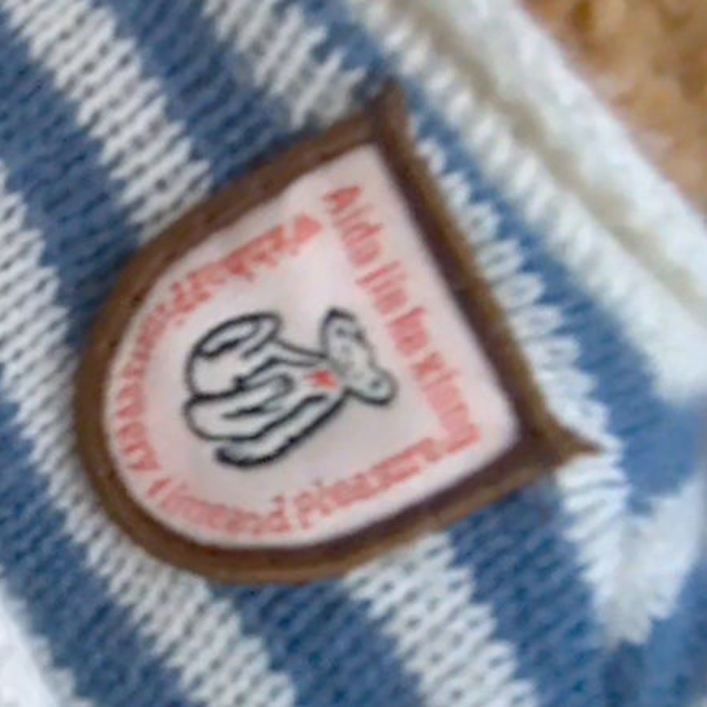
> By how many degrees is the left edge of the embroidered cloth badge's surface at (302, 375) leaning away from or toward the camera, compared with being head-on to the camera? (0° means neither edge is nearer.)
13 deg toward
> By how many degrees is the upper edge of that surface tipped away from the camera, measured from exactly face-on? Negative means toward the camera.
0
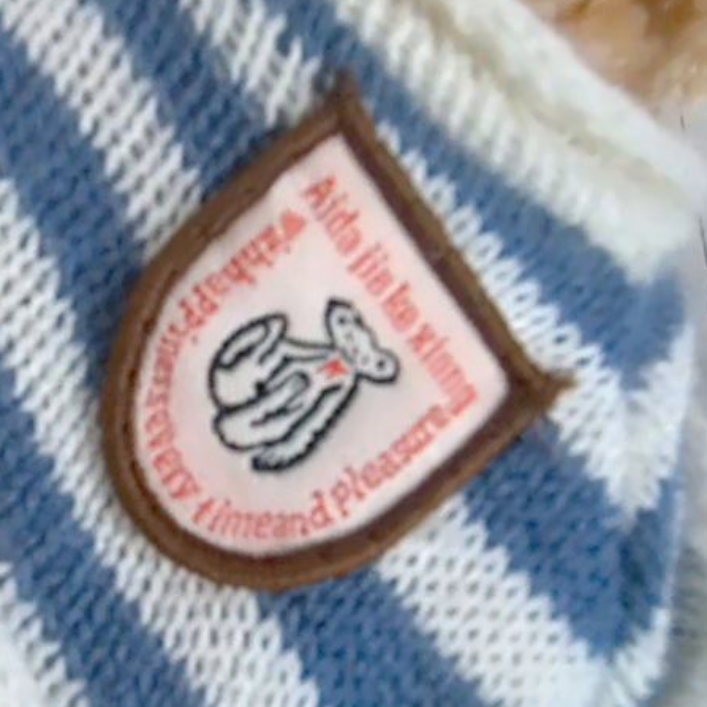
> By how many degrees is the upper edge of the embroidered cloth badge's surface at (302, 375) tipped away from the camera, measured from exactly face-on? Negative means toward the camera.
5
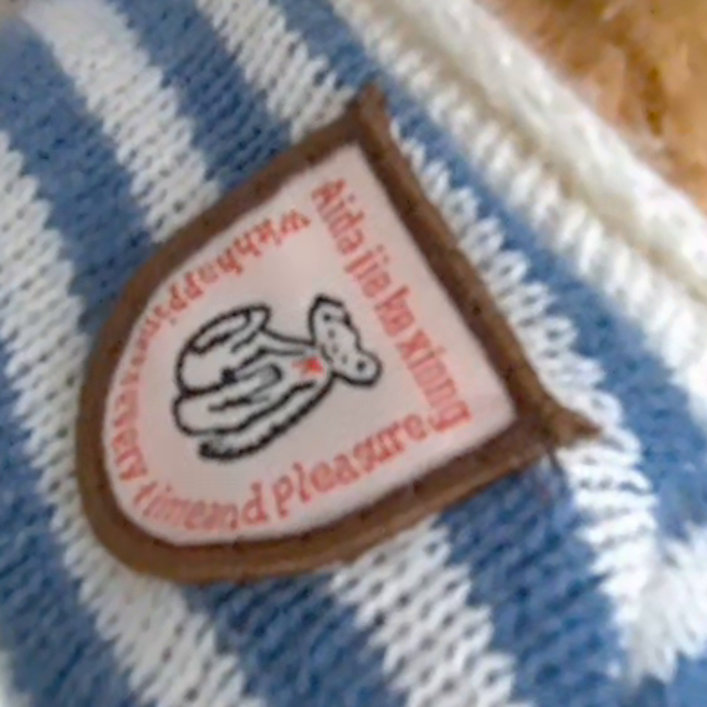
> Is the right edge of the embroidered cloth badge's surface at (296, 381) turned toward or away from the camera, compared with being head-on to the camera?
Toward
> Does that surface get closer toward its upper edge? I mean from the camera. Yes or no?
No
